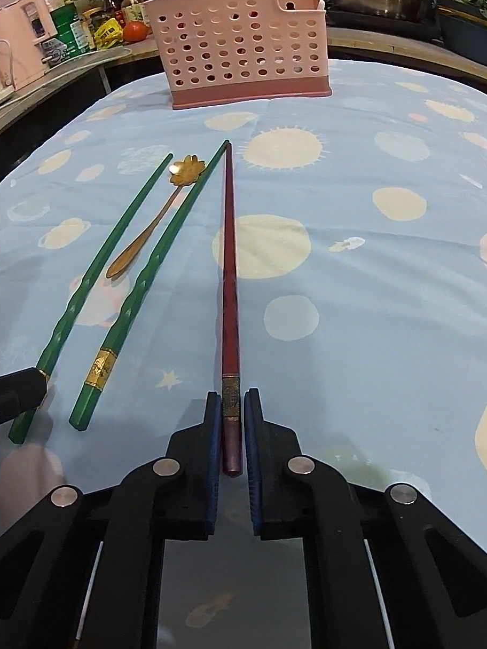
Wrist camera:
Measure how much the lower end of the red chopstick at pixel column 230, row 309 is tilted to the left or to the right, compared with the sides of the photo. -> 1° right
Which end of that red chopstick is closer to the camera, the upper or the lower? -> lower
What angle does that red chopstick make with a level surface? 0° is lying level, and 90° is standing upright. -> 1°
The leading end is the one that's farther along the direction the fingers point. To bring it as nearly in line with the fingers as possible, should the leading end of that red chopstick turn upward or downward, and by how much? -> turn it 41° down
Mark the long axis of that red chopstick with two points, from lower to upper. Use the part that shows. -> column 232, row 477 and column 228, row 142
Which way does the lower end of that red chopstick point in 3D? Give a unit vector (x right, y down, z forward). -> [0.03, 0.83, -0.56]
